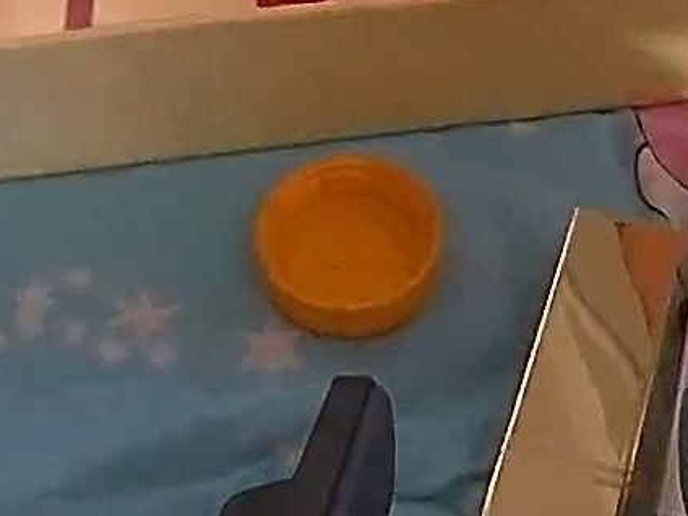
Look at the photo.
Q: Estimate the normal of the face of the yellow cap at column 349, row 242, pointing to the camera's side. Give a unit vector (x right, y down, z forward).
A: x=-0.03, y=-0.47, z=-0.88
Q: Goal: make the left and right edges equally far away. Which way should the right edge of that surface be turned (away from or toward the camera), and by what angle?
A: Turn it away from the camera by 1°
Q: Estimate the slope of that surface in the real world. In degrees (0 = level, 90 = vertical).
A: 7°
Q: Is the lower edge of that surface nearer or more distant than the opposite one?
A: Nearer
